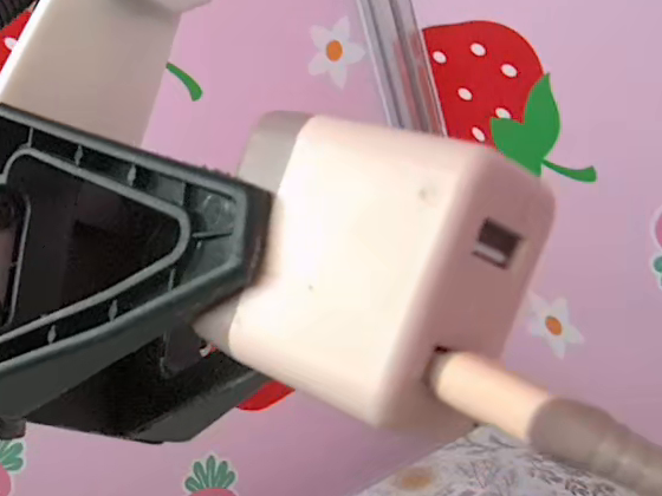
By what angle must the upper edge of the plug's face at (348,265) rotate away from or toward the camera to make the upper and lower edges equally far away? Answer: Turn it toward the camera by 15 deg
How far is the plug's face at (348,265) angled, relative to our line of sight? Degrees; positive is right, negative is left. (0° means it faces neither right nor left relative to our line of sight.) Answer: -34
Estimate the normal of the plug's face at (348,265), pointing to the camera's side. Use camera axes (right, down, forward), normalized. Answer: [-0.57, -0.23, -0.79]
